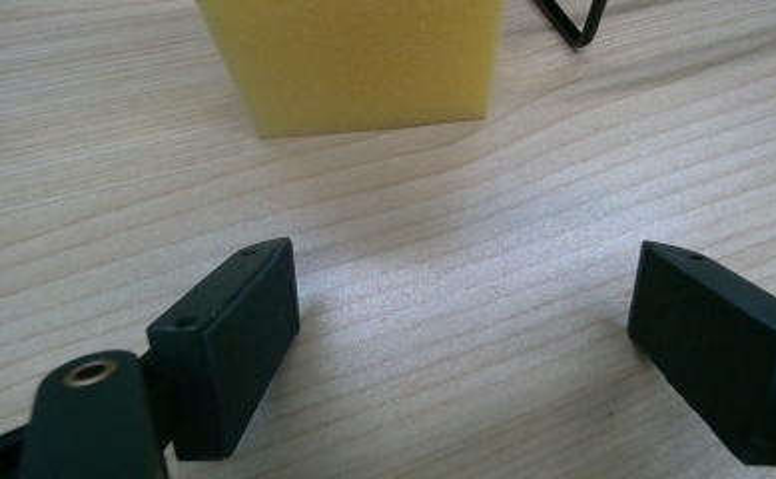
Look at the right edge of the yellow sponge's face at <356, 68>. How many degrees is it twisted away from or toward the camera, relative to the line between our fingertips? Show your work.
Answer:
Normal (right, down, forward): [0.08, 0.87, -0.49]
Line between the fingertips: [1.00, 0.00, -0.08]
Result: Away by 7 degrees.
